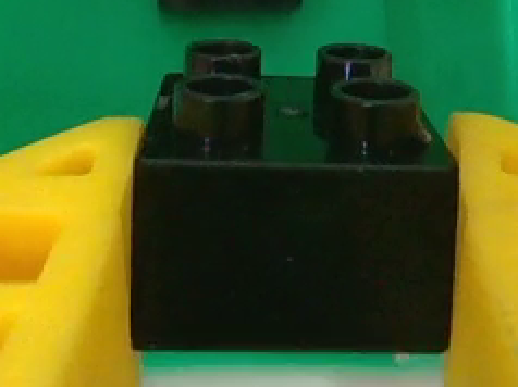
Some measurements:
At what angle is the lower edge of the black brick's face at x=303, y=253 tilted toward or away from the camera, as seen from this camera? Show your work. Normal (right, down, forward): x=-0.02, y=0.42, z=-0.91
Result: Away from the camera by 28°
